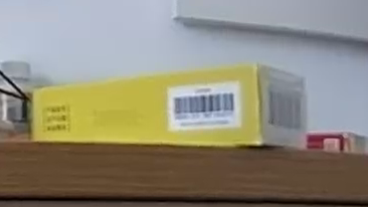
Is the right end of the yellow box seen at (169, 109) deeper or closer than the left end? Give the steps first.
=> Ends: right (306, 106); left (31, 116)
Axis, left to right (right, down, forward): x=0.83, y=-0.04, z=-0.56
Result: Closer.
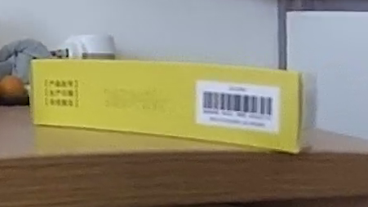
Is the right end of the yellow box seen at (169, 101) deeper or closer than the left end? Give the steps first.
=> Ends: right (305, 120); left (32, 89)
Axis, left to right (right, down, forward): x=0.93, y=0.09, z=-0.36
Result: Closer.
